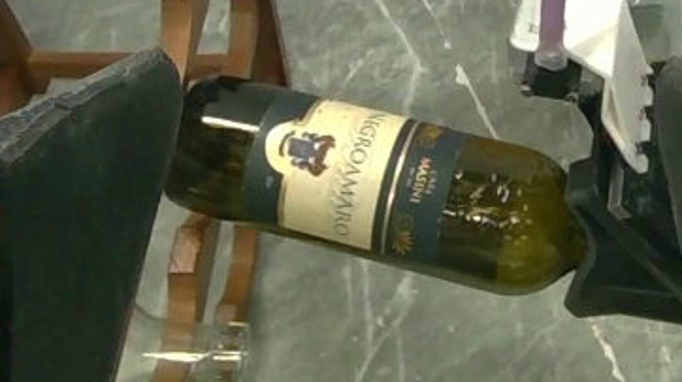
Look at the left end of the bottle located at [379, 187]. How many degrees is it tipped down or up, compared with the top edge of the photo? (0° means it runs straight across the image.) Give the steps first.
Ends: left [172, 129]; right [586, 243]
Result: Up by 15 deg
